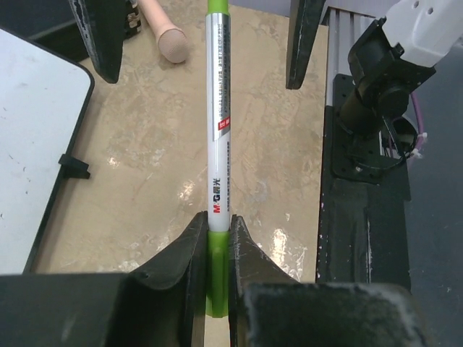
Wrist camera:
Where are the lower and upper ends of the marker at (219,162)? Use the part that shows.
(219,317) and (219,0)
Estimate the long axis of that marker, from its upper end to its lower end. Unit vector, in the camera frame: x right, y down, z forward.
x=0.00, y=1.00, z=0.06
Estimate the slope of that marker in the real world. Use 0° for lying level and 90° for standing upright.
31°
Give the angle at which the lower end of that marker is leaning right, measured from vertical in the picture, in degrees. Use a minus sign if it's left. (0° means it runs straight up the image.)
0
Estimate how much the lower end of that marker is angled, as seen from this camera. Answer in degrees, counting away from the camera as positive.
1
